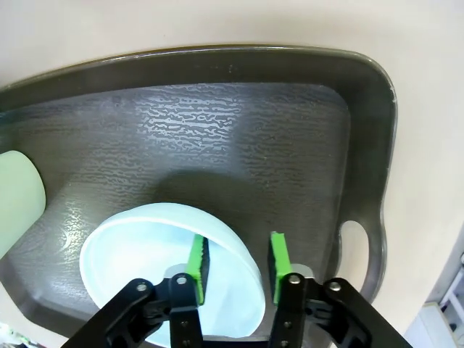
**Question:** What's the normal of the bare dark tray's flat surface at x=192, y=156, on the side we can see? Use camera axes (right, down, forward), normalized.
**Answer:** [-0.08, 0.38, -0.92]

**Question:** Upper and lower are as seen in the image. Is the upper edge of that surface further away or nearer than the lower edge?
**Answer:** nearer

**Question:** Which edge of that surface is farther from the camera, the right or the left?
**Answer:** the left edge

